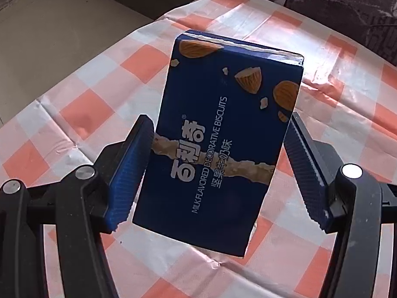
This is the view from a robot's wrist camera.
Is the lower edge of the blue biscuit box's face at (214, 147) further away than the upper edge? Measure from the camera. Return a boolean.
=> True
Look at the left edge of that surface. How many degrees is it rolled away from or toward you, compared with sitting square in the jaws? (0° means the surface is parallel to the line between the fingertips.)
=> Away from me by 7°.
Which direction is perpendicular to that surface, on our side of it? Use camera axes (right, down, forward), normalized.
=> [-0.19, 0.24, -0.95]
